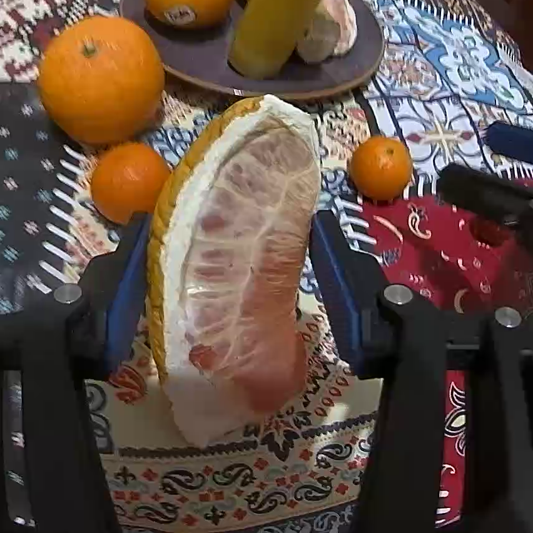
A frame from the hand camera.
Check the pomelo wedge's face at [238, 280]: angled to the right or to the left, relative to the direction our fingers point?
Right.
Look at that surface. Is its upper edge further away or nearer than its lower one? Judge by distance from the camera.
Nearer.
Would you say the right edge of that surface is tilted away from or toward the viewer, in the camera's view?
Away.
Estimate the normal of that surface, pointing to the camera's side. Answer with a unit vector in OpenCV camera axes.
[0.55, 0.19, -0.82]
